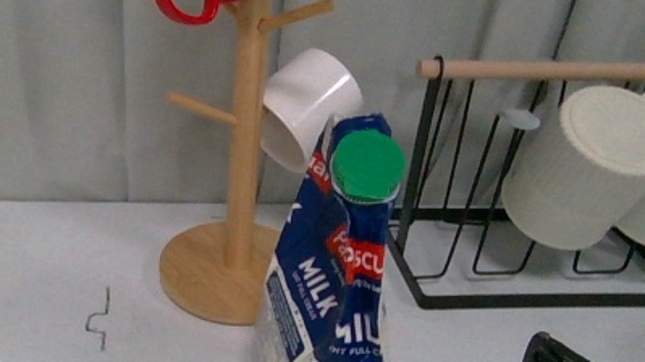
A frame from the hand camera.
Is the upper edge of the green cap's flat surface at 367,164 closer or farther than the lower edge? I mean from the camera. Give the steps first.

Normal (right, down, forward): [0.08, -0.51, -0.86]
Result: farther

